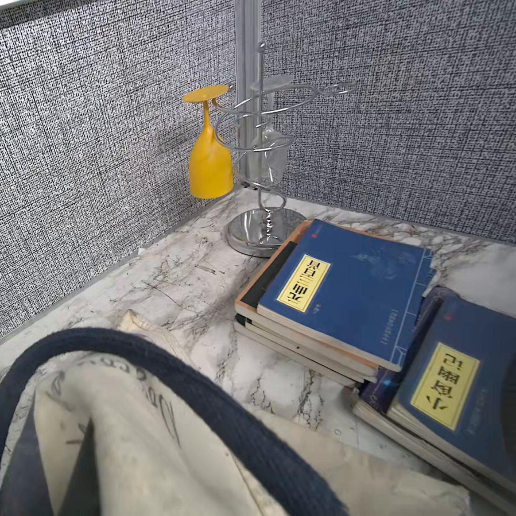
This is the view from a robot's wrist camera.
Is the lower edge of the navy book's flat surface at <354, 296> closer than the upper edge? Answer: Yes.
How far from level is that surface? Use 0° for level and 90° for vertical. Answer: 10°.
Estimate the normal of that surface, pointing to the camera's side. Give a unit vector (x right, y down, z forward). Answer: (0.14, -0.75, -0.65)
